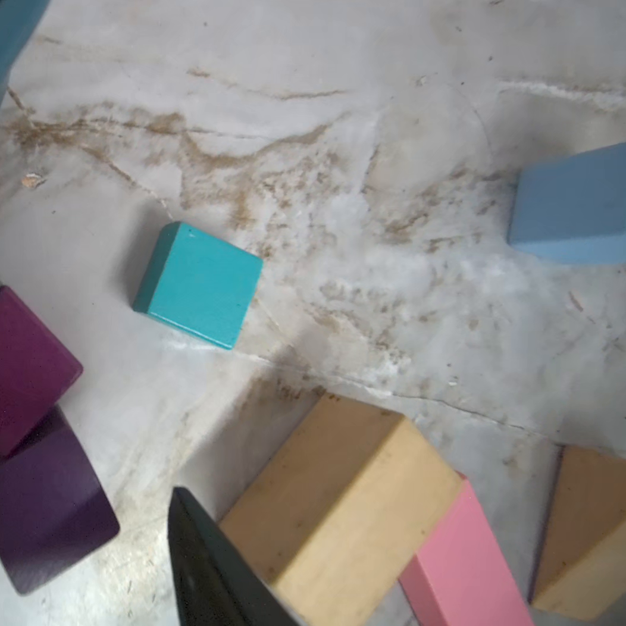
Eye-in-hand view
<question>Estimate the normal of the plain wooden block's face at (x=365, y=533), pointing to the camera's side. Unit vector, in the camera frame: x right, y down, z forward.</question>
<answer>(0.67, 0.04, -0.74)</answer>
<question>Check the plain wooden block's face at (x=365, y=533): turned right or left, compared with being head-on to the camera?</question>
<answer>right</answer>
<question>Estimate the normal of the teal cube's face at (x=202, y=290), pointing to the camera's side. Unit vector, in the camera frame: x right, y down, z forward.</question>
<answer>(0.66, 0.02, -0.75)</answer>
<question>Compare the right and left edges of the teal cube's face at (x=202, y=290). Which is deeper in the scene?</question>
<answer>right</answer>
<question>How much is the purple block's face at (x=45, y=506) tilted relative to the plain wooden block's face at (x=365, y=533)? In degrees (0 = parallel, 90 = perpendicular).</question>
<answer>2°</answer>
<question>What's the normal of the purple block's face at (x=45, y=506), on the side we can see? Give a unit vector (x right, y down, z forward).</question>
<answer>(0.65, 0.03, -0.76)</answer>
